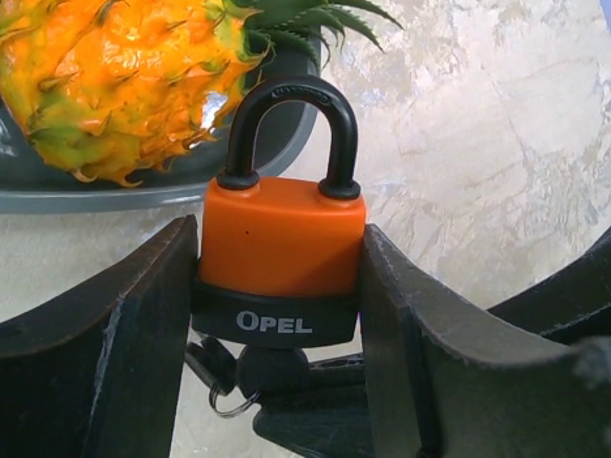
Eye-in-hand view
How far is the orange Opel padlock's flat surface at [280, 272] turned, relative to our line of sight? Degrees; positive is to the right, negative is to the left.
-4
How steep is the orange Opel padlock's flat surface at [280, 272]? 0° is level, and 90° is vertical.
37 degrees.
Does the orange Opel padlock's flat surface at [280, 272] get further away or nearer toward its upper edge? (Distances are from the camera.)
Nearer.
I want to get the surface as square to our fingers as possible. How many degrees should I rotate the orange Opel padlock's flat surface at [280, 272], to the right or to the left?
Turn it 2 degrees right.
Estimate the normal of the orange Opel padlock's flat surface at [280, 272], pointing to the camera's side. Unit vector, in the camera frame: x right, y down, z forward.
[-0.01, 0.31, -0.95]
